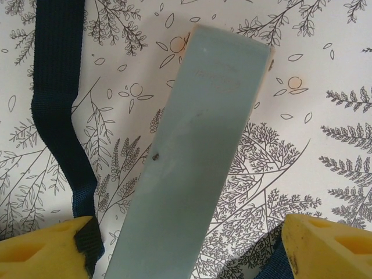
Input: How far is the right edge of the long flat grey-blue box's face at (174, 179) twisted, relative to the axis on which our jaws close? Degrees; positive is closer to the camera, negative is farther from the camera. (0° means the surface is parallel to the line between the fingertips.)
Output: 5
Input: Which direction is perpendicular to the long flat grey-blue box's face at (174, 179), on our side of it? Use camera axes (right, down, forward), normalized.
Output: [-0.10, 0.06, -0.99]
